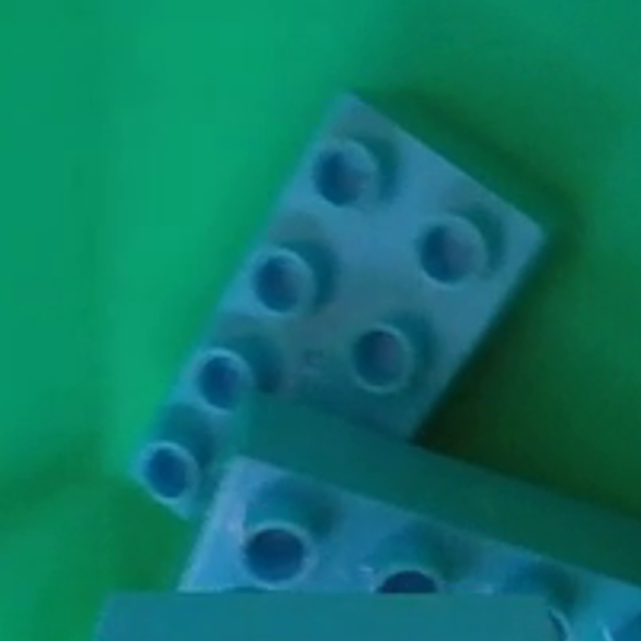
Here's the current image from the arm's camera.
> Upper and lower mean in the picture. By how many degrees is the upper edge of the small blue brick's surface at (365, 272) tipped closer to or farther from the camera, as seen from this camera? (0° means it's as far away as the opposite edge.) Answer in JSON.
{"direction": "closer", "degrees": 7}
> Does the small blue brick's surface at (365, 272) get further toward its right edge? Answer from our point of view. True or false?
False
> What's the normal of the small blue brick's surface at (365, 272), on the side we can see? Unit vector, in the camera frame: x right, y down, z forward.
x=-0.22, y=0.16, z=-0.96
